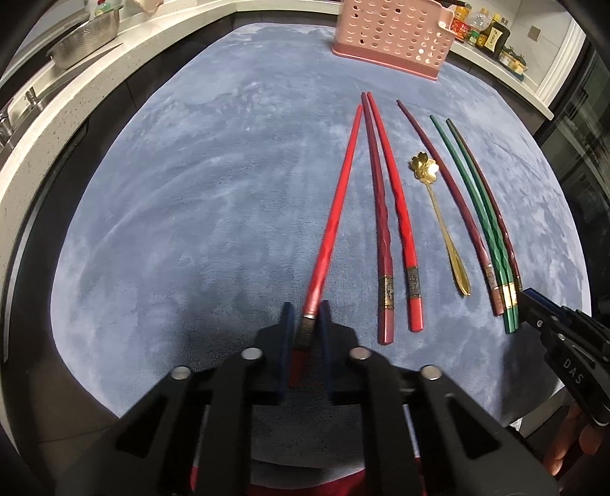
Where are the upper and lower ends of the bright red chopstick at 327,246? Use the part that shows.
360,105 and 289,385
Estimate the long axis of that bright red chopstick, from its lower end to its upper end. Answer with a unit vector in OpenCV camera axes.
(0.26, -0.88, 0.39)
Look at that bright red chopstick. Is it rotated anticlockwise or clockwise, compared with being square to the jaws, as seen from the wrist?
clockwise
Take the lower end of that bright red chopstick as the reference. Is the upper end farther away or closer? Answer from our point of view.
farther away
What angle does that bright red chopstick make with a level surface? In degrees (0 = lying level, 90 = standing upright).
0 degrees
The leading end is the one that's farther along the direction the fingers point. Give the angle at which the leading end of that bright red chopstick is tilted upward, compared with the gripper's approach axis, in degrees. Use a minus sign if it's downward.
51
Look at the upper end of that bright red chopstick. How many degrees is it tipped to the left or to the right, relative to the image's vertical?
14 degrees right
